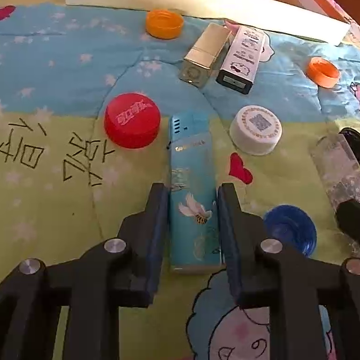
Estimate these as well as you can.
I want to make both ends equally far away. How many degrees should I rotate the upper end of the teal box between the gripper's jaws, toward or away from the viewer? Turn it 29° toward the viewer.
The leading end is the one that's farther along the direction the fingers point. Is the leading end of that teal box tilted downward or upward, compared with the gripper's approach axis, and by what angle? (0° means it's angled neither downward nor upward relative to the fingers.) 33° upward.
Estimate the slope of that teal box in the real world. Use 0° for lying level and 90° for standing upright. 1°.
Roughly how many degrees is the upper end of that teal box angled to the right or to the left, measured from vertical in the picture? 2° to the left.
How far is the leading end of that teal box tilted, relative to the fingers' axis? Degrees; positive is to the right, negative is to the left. -2
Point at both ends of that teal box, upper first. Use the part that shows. [189, 112] and [194, 272]
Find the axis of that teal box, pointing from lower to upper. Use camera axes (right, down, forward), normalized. [0.00, -0.87, 0.49]
